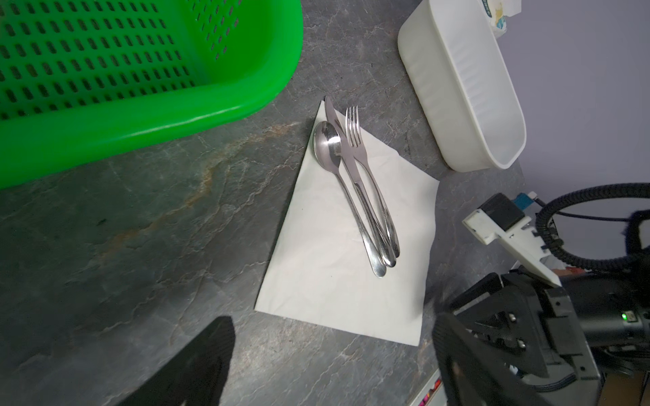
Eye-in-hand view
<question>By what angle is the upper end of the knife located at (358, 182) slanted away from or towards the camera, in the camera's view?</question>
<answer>3 deg towards</answer>
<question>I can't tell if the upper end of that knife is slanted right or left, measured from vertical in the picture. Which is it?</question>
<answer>left</answer>
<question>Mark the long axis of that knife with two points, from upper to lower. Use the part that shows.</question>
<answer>(325, 96) and (391, 267)</answer>
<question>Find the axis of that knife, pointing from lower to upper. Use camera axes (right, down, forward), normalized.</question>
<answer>x=-0.39, y=-0.92, z=-0.06</answer>
